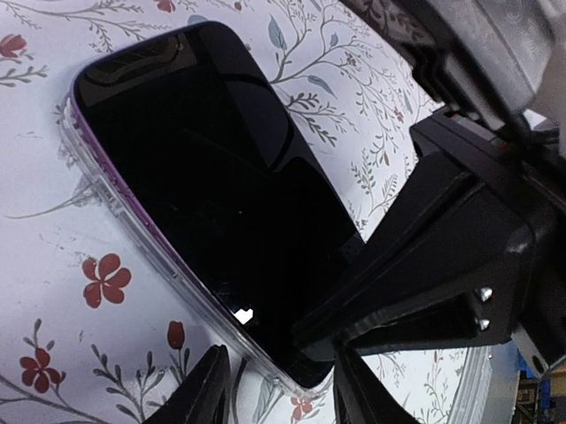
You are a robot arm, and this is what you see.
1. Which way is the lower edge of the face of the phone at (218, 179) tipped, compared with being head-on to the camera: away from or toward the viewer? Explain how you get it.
Normal (right, down, forward): (0.62, -0.15, -0.77)
Result: toward the viewer
